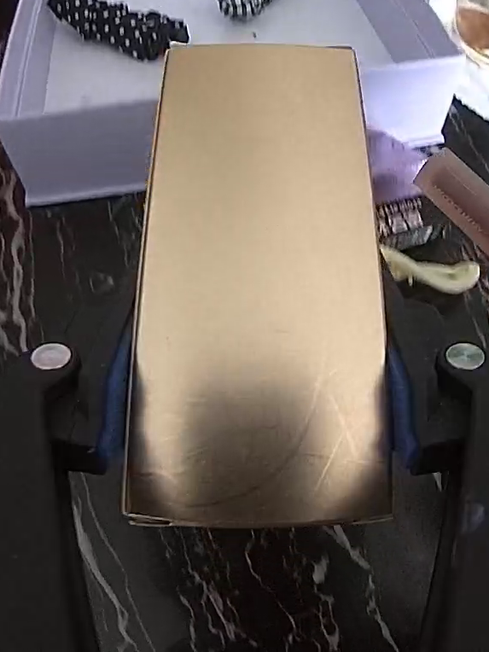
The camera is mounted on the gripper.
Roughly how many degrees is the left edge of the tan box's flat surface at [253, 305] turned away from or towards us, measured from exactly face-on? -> 1 deg towards us
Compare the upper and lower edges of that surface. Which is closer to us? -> the lower edge
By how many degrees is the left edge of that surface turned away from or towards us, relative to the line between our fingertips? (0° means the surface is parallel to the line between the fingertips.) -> 0 deg
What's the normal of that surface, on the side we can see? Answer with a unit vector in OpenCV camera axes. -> [0.00, -0.18, -0.98]
